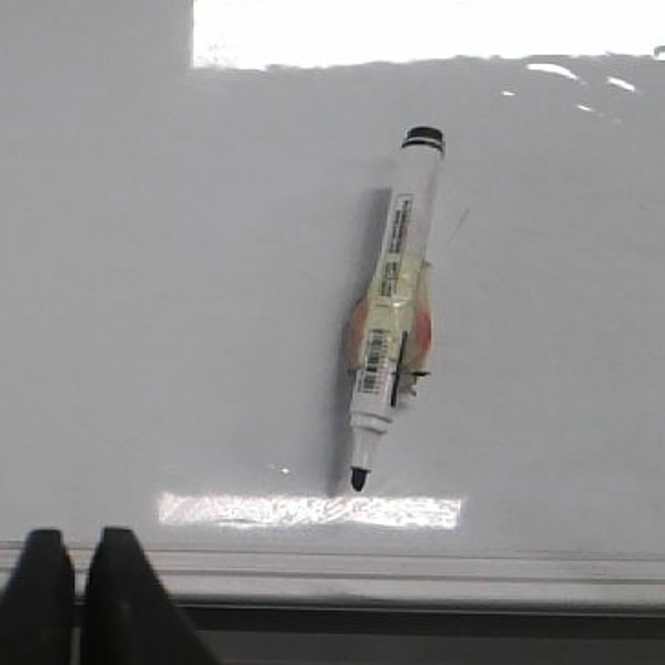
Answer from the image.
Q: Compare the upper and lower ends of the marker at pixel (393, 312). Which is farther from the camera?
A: The upper end
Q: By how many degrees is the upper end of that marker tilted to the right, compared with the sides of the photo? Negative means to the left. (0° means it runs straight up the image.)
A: 10
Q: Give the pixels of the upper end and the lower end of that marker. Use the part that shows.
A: (427, 127) and (362, 491)
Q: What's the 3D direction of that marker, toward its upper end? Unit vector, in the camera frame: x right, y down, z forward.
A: [0.17, -0.96, 0.24]
